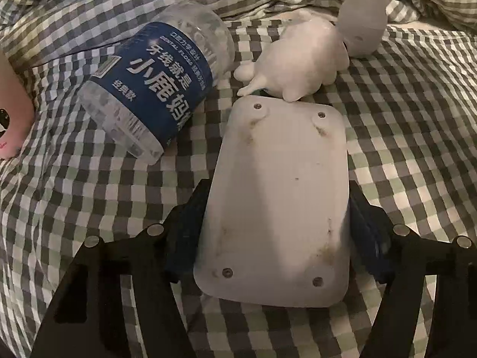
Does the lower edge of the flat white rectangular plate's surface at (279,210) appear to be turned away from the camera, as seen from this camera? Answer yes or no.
no

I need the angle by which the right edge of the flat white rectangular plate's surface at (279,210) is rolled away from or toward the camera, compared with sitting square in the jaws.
away from the camera by 2°

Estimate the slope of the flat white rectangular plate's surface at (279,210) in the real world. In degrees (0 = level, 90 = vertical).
4°

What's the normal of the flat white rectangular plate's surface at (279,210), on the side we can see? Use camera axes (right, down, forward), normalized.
[-0.09, -0.43, -0.90]

